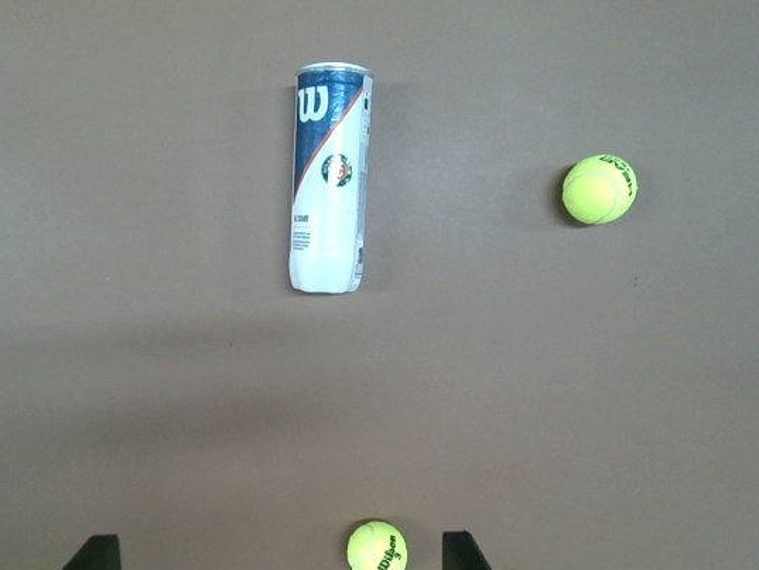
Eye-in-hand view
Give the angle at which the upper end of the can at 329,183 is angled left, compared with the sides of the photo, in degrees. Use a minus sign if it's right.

-2

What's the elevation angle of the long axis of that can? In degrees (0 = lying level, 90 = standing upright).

2°

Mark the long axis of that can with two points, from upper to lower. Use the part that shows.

334,62 and 325,292

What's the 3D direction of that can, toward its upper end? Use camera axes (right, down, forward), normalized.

(0.05, -0.99, -0.13)

